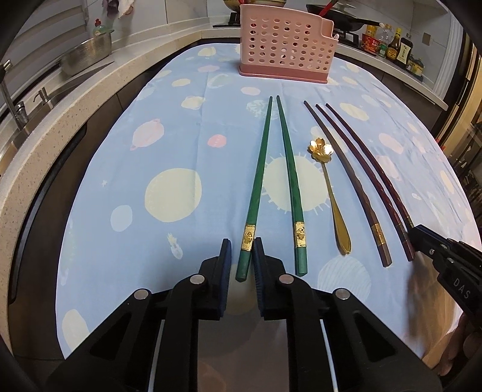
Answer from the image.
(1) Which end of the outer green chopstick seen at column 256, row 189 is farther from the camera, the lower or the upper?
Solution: the upper end
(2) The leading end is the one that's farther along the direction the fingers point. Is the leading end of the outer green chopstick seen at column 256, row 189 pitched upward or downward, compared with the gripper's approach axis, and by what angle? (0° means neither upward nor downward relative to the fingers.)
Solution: upward by 42 degrees
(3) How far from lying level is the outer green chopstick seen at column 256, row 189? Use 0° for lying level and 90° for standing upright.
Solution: 0 degrees
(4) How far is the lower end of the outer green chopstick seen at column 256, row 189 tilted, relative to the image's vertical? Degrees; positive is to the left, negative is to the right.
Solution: 10
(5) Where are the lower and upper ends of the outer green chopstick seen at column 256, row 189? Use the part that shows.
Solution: column 239, row 282 and column 270, row 97
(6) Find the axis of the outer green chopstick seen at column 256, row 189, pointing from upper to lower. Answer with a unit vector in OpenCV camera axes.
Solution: (-0.18, 0.83, -0.53)
